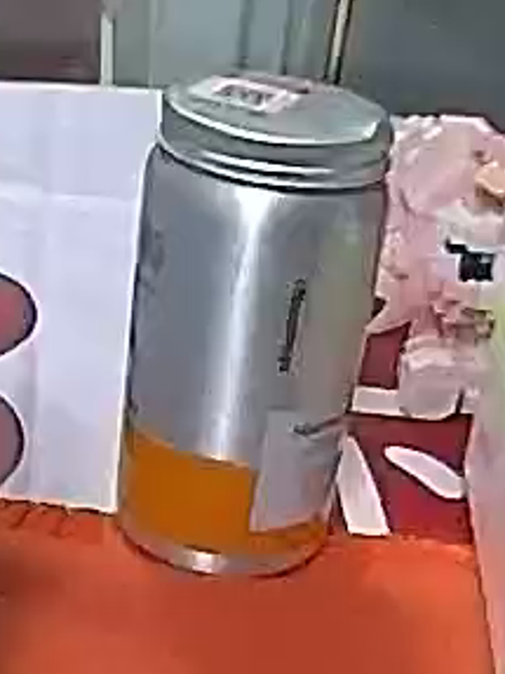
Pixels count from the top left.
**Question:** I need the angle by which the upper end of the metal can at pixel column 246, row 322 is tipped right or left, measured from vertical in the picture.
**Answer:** Right by 9°

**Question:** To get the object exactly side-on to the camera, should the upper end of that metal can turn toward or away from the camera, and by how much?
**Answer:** Turn it away from the camera by 23°

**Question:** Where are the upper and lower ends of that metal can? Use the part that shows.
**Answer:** column 284, row 76 and column 207, row 571

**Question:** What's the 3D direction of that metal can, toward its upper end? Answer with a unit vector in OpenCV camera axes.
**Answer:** x=0.15, y=-0.91, z=-0.38

